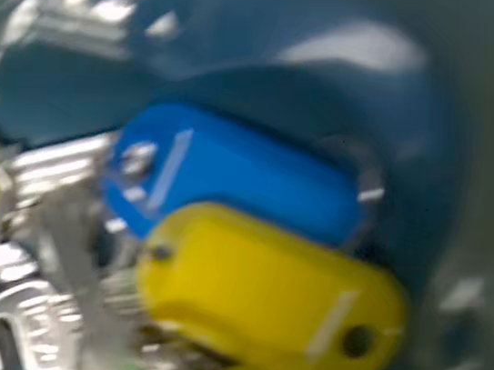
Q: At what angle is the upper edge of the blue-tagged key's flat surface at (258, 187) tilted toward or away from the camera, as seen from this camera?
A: 3 deg toward
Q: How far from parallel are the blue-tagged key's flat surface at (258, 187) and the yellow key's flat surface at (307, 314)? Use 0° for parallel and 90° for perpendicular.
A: 5 deg
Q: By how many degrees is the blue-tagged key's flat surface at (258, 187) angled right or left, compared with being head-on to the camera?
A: 4 deg right
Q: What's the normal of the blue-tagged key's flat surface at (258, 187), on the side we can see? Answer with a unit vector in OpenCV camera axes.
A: x=0.06, y=0.05, z=-1.00
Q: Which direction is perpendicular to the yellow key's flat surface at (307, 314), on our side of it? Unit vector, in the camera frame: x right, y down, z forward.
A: x=-0.02, y=0.02, z=-1.00
